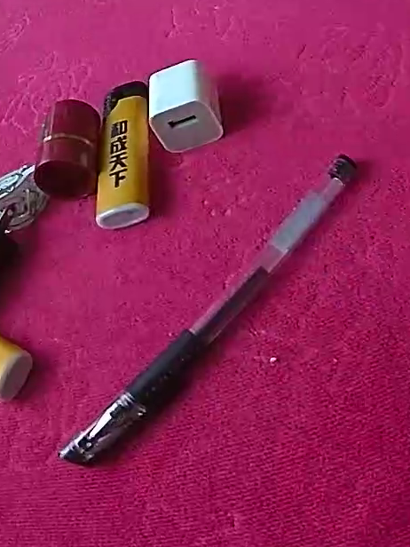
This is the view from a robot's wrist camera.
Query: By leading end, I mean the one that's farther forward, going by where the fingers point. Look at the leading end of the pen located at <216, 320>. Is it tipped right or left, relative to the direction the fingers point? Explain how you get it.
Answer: Ends: upper <349, 158>; lower <69, 464>
Axis, lower to upper (right, down, forward): x=0.65, y=-0.75, z=0.12
Fingers: x=-0.01, y=-0.66, z=0.75
Result: right
